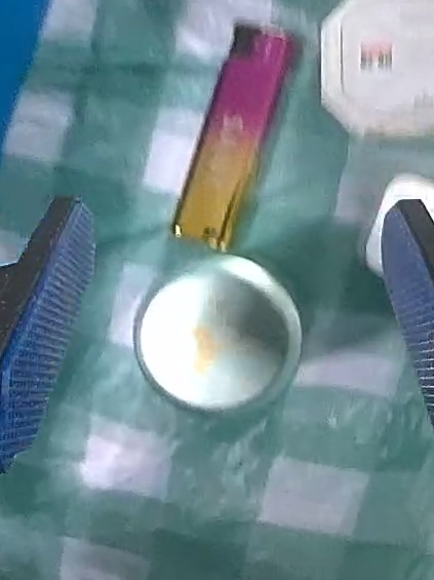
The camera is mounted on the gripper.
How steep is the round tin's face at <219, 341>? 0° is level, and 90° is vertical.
1 degree.

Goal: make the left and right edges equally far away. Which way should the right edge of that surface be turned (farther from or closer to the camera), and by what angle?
Turn it farther from the camera by 8 degrees.

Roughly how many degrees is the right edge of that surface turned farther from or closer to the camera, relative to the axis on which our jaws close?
Closer by 7 degrees.

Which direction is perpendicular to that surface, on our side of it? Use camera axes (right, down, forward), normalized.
x=-0.14, y=0.05, z=-0.99

